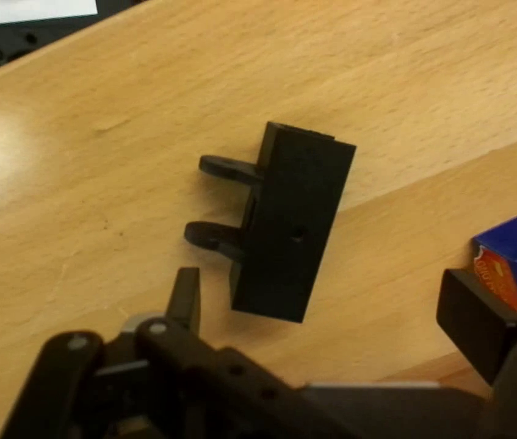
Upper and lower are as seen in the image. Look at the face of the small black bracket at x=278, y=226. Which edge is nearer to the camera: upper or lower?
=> The upper edge
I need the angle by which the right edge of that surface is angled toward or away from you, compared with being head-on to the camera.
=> Away from me by 7 degrees
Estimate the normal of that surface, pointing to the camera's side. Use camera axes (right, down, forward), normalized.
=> [0.07, 0.29, -0.95]
